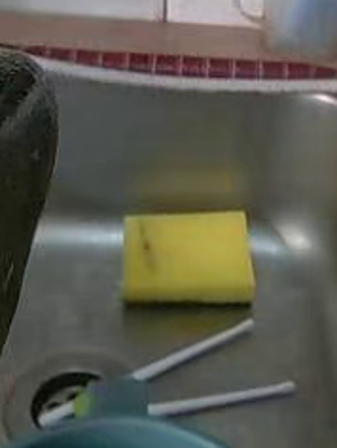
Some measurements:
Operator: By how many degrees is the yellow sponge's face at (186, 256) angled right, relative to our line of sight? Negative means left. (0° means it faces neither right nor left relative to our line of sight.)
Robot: 3
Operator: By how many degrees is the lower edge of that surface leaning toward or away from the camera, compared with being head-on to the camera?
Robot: Toward the camera by 33°.
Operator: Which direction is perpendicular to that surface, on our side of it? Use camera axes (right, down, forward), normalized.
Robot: (0.03, -0.58, -0.81)
